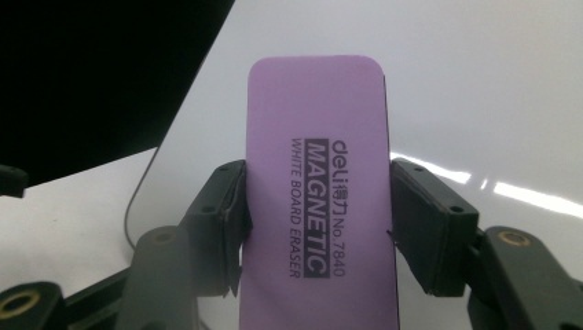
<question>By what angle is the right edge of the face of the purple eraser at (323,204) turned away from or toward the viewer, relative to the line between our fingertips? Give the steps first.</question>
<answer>Normal (right, down, forward): x=-0.04, y=-0.13, z=-0.99
Line between the fingertips: x=1.00, y=0.01, z=0.01
Result: 3 degrees toward.</answer>
